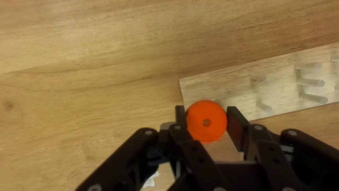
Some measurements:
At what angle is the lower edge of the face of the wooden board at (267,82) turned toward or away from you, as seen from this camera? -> Away by 5 degrees
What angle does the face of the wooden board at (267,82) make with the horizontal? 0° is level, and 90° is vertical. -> 1 degree
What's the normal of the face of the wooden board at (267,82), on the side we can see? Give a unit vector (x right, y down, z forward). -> [-0.01, 0.14, -0.99]
